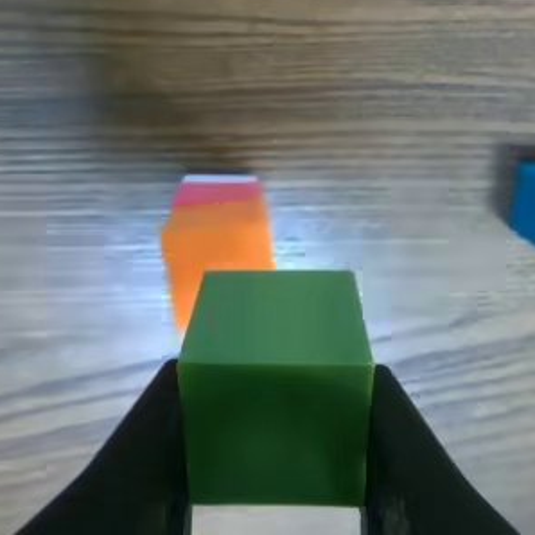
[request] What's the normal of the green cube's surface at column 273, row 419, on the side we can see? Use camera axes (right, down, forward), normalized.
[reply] x=-0.02, y=0.30, z=-0.95
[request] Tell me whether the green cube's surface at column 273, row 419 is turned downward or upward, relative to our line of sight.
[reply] down
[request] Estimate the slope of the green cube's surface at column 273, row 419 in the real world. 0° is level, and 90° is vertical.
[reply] 5 degrees
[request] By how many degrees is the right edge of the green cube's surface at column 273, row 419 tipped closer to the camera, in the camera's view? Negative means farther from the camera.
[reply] 1
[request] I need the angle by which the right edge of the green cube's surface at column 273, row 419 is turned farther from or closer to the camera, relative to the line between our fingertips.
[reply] 0 degrees
